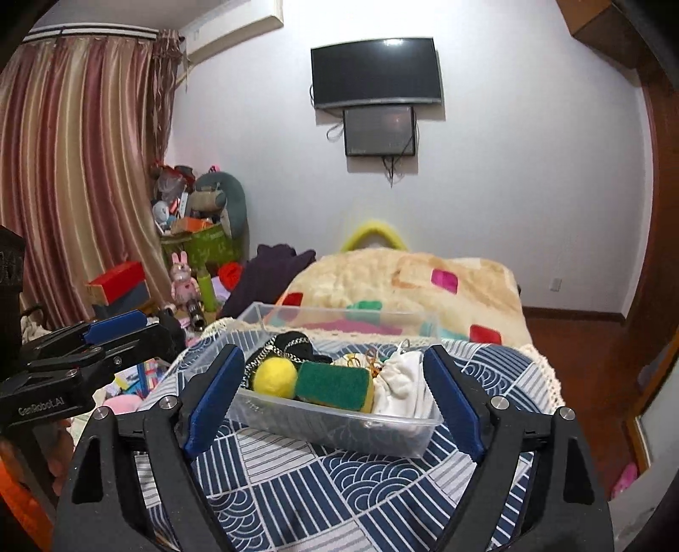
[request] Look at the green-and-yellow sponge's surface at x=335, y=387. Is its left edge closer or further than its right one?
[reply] Further.
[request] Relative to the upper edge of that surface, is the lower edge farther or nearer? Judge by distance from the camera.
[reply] Nearer.
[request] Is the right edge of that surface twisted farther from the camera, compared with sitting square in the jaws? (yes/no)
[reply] No.
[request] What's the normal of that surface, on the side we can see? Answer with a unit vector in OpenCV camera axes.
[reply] x=-0.29, y=-0.60, z=-0.74
